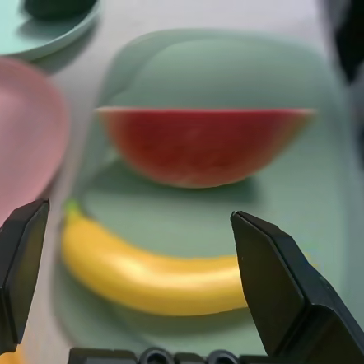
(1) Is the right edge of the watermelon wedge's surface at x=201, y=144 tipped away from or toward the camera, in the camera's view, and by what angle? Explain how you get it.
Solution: Normal (right, down, forward): x=0.01, y=0.61, z=-0.79
Result: away by 4°
